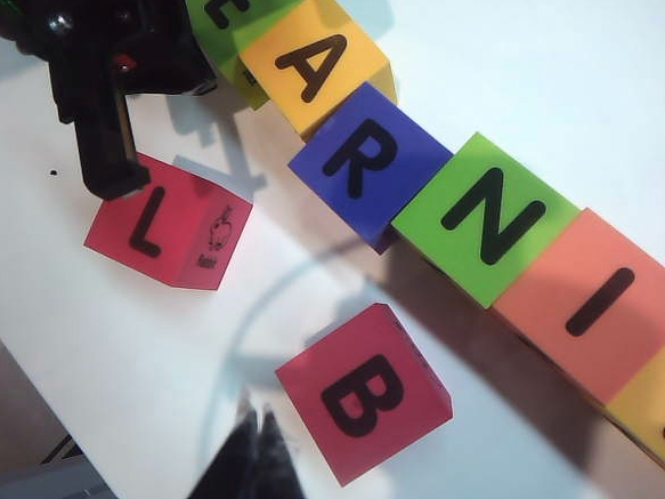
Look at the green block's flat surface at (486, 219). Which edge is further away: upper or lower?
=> Upper
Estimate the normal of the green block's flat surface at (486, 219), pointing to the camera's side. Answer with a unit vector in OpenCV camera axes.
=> [-0.19, -0.11, -0.98]
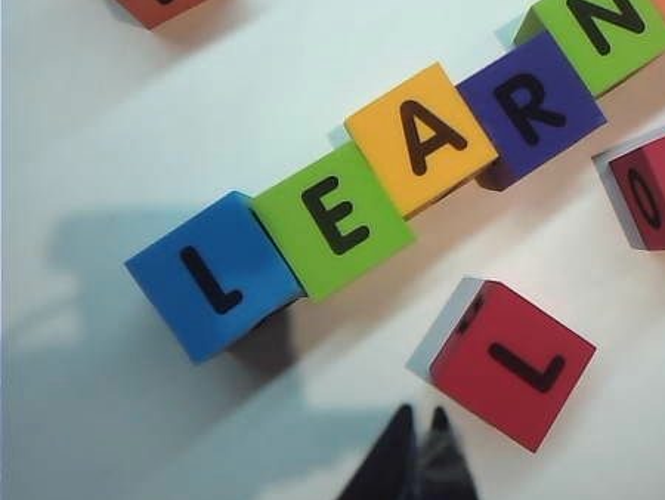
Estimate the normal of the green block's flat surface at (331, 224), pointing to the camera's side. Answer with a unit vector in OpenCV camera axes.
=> [-0.10, -0.02, -0.99]
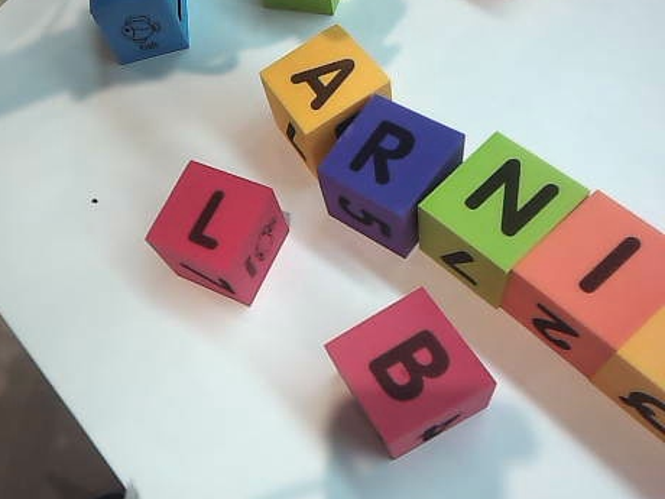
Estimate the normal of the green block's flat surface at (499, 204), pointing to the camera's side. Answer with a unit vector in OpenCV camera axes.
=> [-0.12, -0.39, -0.91]
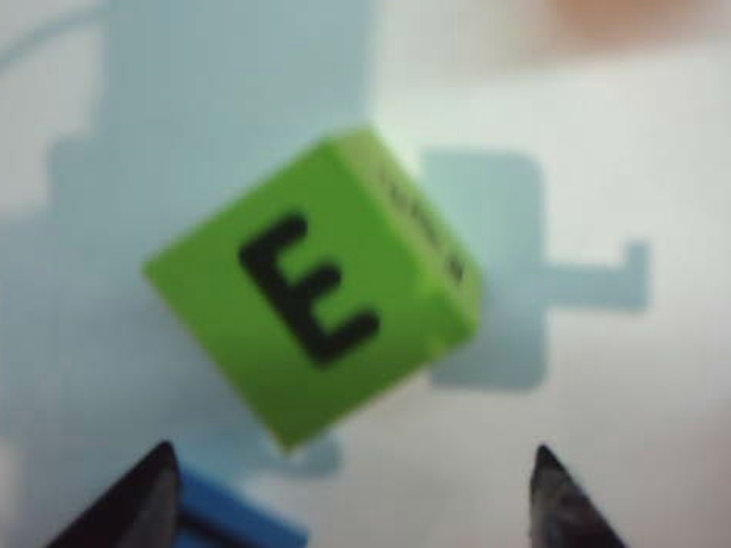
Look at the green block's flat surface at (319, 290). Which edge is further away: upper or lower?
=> Lower
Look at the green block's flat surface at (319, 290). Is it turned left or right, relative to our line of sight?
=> Left
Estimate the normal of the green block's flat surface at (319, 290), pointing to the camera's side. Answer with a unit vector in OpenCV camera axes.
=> [-0.18, 0.26, -0.95]
